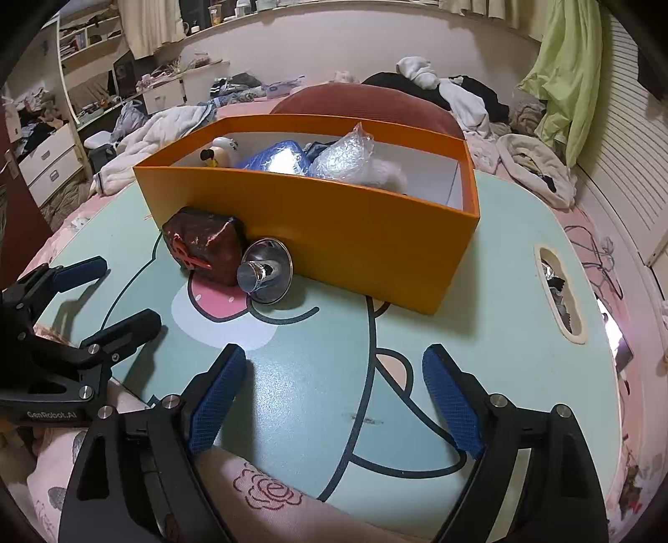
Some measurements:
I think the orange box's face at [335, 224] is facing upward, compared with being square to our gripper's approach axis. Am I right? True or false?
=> False
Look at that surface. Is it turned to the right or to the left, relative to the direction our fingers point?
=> Left
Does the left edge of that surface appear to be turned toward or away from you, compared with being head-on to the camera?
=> Away
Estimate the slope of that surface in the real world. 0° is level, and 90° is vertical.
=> 88 degrees
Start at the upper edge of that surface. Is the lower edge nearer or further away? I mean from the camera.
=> Further away
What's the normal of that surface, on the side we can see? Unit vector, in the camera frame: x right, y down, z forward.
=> x=-0.38, y=0.70, z=-0.61
